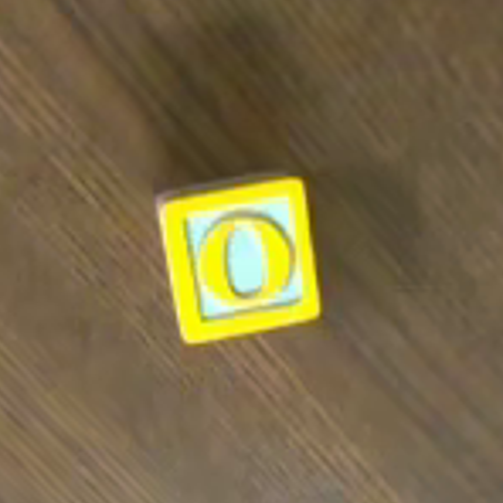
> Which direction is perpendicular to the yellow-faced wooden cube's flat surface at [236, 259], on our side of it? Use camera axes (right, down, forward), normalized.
(0.12, 0.13, -0.98)
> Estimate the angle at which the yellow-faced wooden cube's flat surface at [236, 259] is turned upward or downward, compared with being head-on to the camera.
Down by 8 degrees
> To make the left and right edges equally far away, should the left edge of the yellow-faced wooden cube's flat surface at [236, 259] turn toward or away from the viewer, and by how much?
Turn it away from the viewer by 6 degrees
